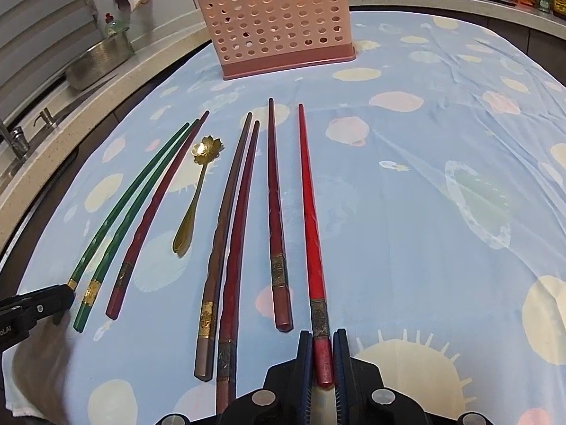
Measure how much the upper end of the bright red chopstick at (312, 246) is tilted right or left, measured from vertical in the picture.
left by 5 deg
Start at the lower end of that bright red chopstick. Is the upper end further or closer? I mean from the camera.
further
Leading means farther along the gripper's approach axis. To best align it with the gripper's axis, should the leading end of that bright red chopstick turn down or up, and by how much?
turn it down by 42 deg
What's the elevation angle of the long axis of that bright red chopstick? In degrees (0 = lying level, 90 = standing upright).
1 deg
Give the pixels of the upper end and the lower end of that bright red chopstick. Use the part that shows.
(300, 104) and (326, 388)
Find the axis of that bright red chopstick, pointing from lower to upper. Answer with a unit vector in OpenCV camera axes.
(-0.01, -0.72, 0.70)
